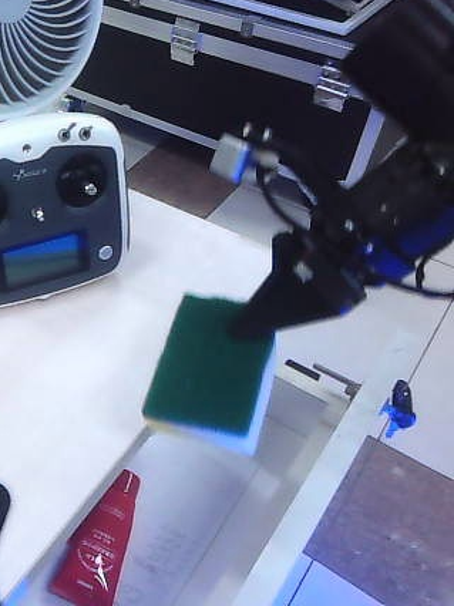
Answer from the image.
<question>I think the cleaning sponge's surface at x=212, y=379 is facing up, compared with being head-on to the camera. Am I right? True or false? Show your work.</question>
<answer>Normal (right, down, forward): x=-0.01, y=-0.62, z=-0.79
Result: True</answer>
